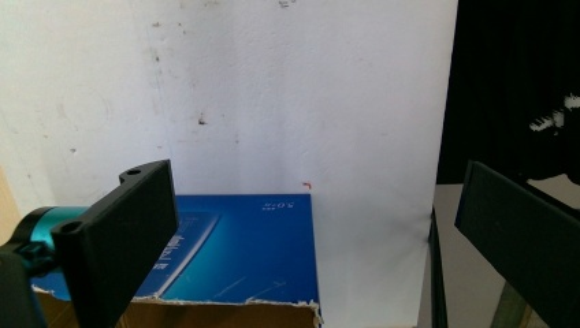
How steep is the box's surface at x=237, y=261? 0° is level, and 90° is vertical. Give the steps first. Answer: Normal (right, down, forward): x=-0.02, y=-0.94, z=-0.33
Up: x=-0.02, y=0.33, z=-0.94
Result: 90 deg
